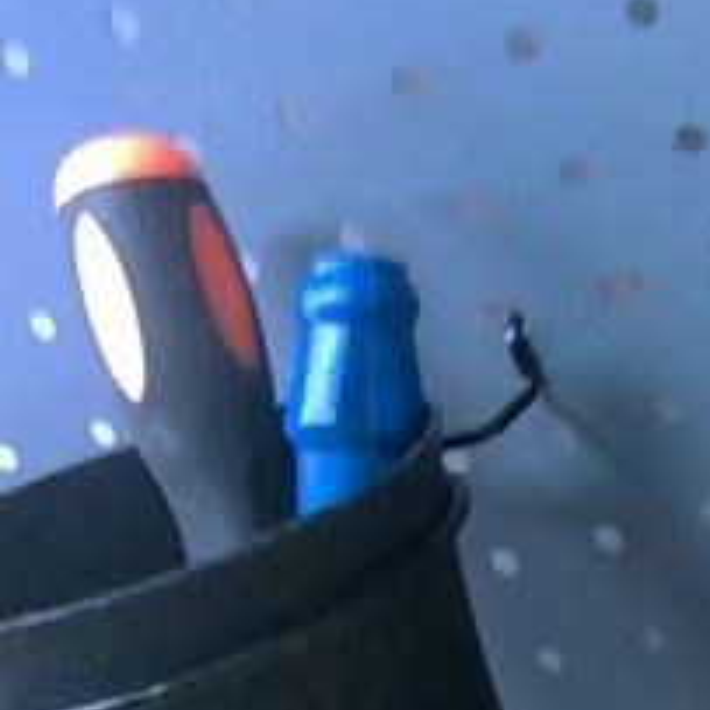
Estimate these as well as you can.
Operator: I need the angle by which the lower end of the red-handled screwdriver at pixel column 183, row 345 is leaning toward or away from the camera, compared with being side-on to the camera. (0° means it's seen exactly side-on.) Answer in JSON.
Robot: {"direction": "toward", "degrees": 3}
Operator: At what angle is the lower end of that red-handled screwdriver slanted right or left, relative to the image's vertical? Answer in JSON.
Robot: {"direction": "right", "degrees": 20}
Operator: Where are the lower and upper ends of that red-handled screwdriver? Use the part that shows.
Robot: column 255, row 543 and column 108, row 136
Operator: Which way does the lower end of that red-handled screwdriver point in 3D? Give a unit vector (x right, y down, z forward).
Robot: (0.29, 0.96, -0.02)
